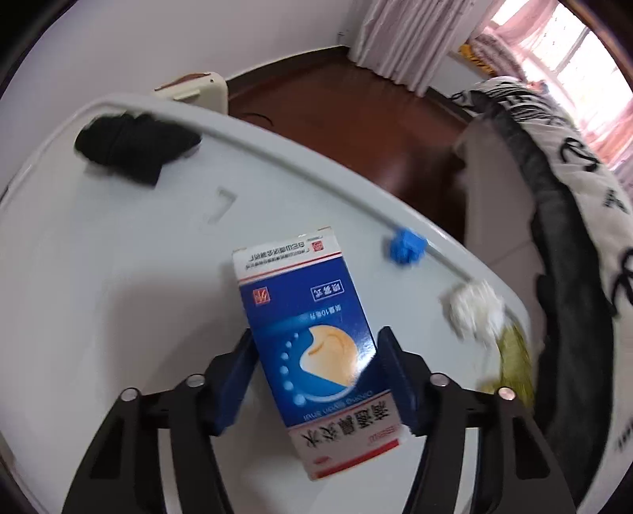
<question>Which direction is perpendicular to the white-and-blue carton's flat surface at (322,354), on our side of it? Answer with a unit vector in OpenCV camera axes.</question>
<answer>(0.10, -0.35, -0.93)</answer>
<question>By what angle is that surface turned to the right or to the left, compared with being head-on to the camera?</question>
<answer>To the right by 7 deg</answer>
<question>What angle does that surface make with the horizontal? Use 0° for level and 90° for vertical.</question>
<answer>8 deg</answer>
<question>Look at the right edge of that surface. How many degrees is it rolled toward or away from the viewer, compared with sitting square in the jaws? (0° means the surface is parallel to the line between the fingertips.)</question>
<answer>Away from the viewer by 6 deg</answer>
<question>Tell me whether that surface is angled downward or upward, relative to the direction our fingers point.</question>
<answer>Upward</answer>
